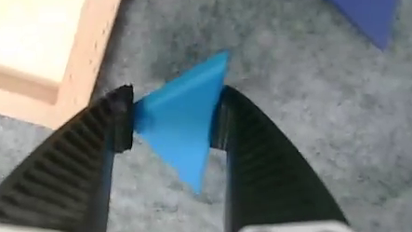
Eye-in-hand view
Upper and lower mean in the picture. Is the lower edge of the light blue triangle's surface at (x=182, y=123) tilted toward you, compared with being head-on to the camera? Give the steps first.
Normal (right, down, forward): x=-0.02, y=0.51, z=-0.86
Result: no
